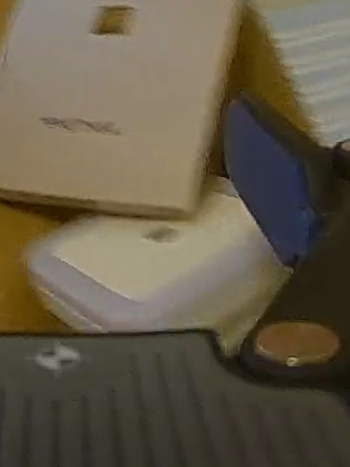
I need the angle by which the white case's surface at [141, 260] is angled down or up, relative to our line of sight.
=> 55 degrees up.
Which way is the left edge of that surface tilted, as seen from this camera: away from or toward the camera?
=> Away.
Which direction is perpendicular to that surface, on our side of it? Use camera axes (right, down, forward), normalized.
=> [-0.23, -0.81, -0.54]
